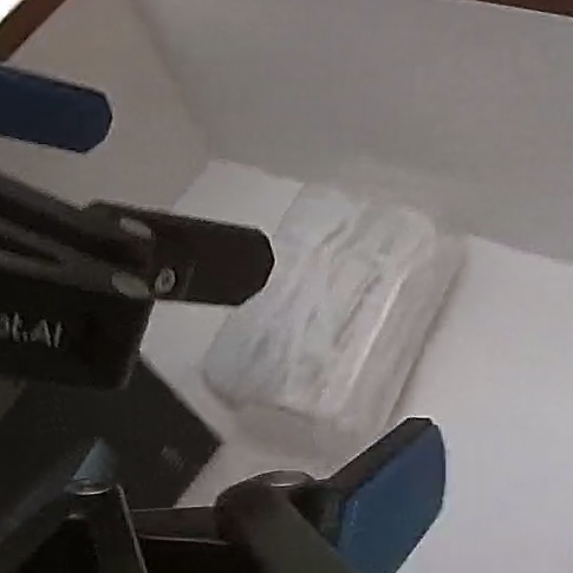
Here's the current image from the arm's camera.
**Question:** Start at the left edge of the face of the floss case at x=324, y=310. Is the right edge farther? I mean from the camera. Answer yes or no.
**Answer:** no

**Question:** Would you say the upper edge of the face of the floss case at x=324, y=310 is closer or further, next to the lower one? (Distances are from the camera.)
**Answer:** further

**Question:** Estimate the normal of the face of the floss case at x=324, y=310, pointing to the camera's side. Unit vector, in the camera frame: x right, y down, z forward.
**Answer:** (-0.32, -0.53, -0.79)

